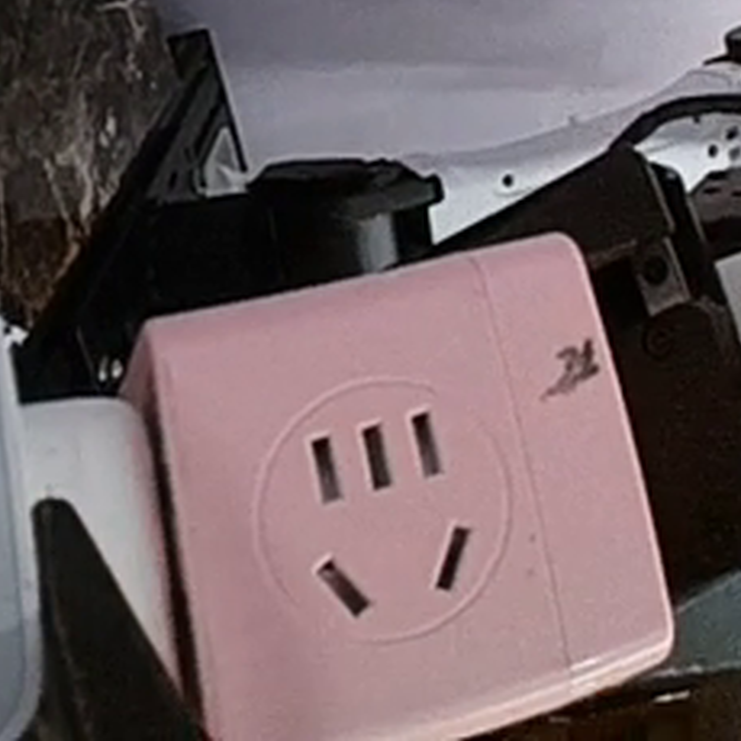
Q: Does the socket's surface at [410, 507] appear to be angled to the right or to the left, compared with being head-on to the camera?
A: right
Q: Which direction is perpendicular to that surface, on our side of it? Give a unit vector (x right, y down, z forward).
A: x=0.27, y=-0.23, z=-0.94
